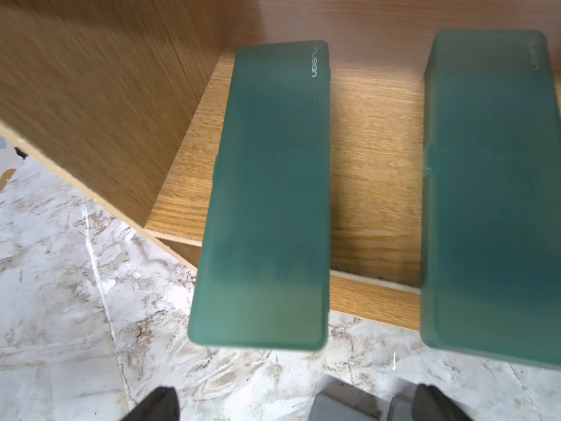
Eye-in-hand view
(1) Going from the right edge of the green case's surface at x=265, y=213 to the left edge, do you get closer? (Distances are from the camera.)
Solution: no
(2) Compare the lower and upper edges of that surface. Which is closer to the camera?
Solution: the lower edge
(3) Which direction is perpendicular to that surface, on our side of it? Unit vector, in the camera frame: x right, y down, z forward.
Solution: (-0.15, -0.46, -0.88)
